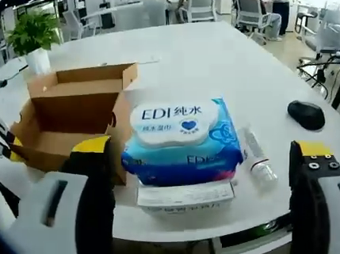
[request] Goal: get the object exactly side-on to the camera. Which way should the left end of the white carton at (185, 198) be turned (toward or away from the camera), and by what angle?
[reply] turn it toward the camera by 1°
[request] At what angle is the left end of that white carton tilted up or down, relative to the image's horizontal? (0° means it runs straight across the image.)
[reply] down by 4°
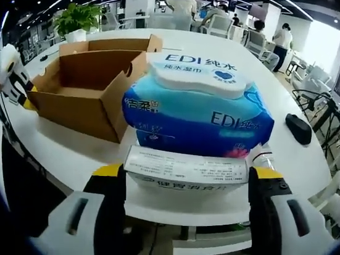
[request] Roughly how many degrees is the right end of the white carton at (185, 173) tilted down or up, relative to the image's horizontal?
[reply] down by 5°
